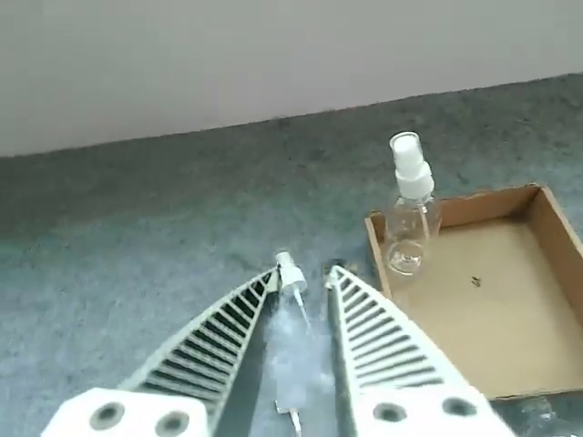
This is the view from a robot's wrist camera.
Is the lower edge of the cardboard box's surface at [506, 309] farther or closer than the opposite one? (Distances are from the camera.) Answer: Closer
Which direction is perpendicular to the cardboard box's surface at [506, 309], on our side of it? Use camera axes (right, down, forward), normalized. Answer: (-0.14, -0.52, -0.84)
